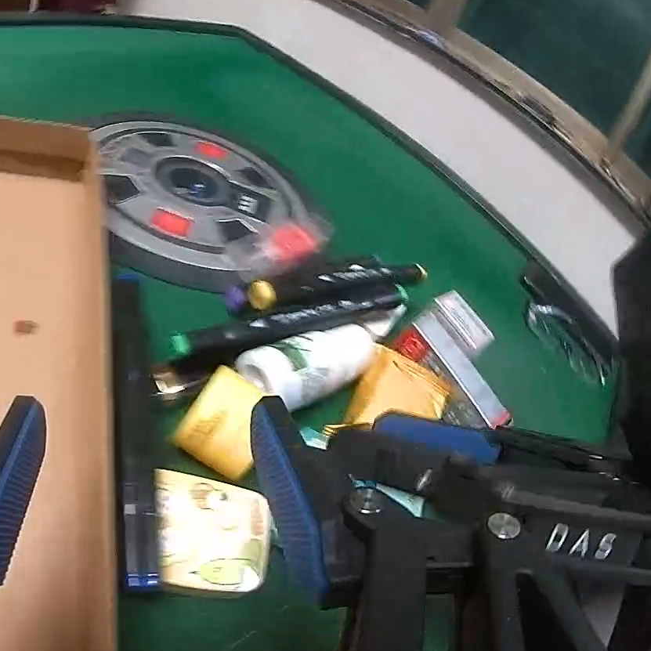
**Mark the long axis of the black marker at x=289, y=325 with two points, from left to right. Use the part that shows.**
x=171, y=354 and x=405, y=293

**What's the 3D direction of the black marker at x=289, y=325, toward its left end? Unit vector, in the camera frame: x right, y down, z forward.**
(-0.80, 0.22, -0.55)

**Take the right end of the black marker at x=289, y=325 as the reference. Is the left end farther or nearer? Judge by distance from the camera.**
Nearer.

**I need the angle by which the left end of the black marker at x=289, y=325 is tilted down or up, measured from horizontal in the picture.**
15 deg down.

